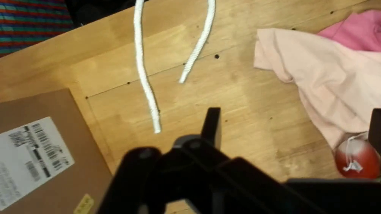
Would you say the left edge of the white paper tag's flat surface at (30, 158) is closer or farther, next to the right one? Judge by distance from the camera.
Closer
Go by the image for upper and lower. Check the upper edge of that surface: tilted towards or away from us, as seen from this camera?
Away
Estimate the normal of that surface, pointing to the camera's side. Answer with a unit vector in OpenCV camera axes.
[0.86, -0.37, -0.34]
